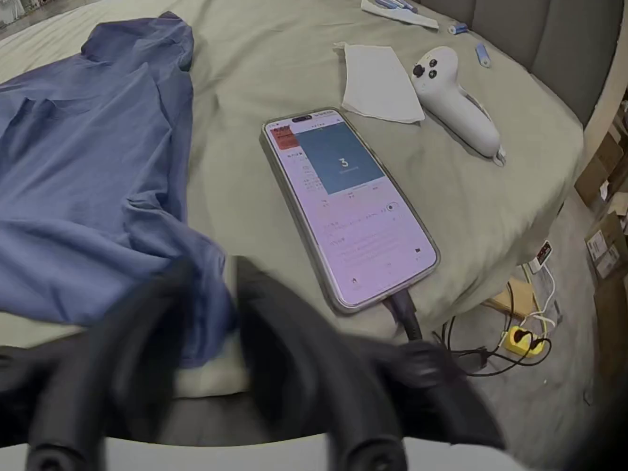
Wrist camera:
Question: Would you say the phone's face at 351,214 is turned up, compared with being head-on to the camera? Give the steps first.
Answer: Normal (right, down, forward): x=0.15, y=-0.45, z=-0.88
Result: yes

